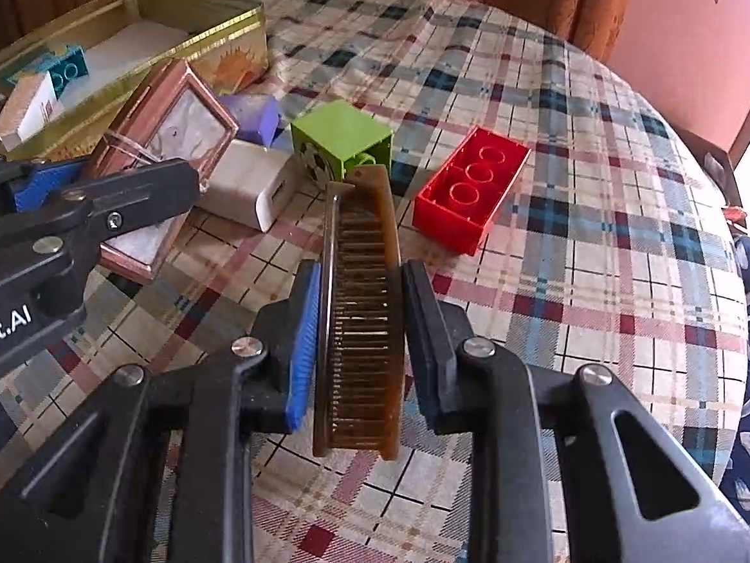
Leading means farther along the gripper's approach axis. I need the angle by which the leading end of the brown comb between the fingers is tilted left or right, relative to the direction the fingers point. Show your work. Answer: Ends: upper (365, 163); lower (355, 458)
Axis, lower to upper (right, down, forward): (0.01, -0.89, 0.45)
Fingers: (-0.04, -0.51, 0.86)
Result: right by 2°
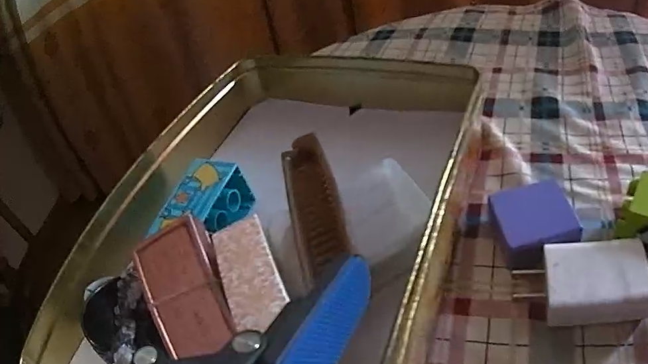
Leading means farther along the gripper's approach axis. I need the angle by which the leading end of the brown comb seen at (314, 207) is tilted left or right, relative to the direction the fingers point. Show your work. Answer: Ends: upper (302, 134); lower (330, 279)
Axis, lower to upper (right, down, forward): (-0.14, -0.65, 0.75)
Fingers: (0.43, -0.35, 0.83)
Result: left by 31°
